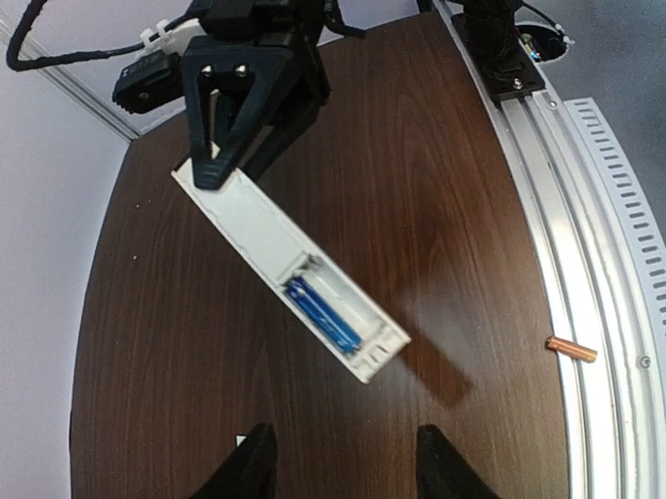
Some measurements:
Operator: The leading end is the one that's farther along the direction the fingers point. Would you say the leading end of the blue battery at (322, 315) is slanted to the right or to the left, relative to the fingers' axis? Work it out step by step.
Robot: Ends: upper (289, 281); lower (356, 349)
Axis, lower to upper (right, down, forward): (-0.69, -0.68, 0.23)
Fingers: (0.03, -0.38, 0.92)
Result: Left
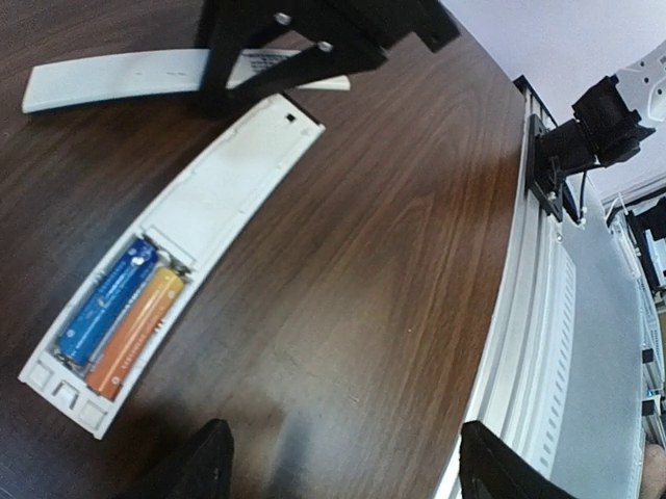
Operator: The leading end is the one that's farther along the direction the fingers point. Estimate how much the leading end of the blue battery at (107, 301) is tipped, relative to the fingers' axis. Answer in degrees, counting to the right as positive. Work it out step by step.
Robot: Ends: upper (151, 245); lower (67, 361)
Axis, lower to upper (right, down, forward): (0.40, -0.72, 0.56)
Fingers: (0.03, -0.38, 0.92)
Result: 25
